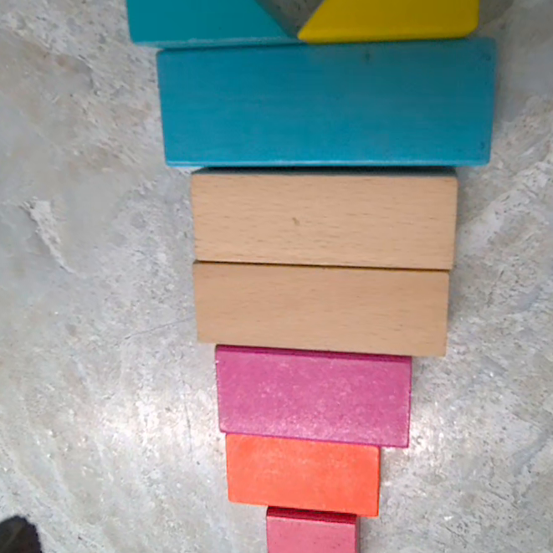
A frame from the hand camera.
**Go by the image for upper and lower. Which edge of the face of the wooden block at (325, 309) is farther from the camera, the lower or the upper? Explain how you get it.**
Normal (right, down, forward): (-0.21, 0.28, -0.94)
Result: Lower

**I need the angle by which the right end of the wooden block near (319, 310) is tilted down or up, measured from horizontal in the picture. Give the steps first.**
Ends: right (448, 312); left (191, 307)
Result: 1 degree down

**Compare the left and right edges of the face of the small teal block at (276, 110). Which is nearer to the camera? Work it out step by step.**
Normal (right, down, forward): (-0.21, 0.37, -0.90)
Result: Right

